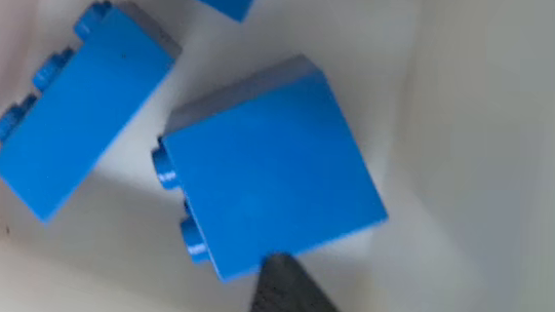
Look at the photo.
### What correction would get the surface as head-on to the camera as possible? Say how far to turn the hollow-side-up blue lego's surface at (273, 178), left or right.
turn it 5° left

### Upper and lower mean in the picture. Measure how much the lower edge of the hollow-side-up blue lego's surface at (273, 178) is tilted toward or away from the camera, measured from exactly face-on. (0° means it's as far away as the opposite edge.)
14° away from the camera

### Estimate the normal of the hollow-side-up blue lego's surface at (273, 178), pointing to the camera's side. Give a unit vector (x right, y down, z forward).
(0.08, 0.21, -0.97)

